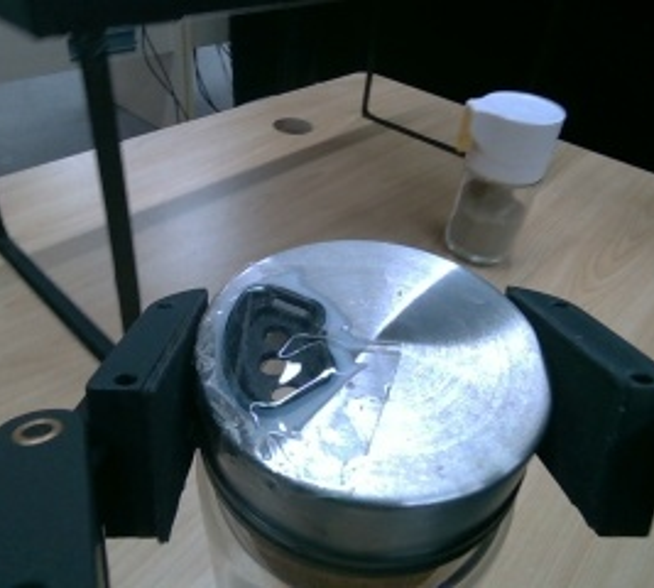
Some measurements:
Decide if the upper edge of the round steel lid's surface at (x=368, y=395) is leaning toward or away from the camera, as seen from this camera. Away
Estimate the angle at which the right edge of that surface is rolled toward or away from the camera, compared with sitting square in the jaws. 0°
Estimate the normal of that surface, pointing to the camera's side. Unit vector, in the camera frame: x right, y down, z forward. x=0.04, y=-0.71, z=-0.70
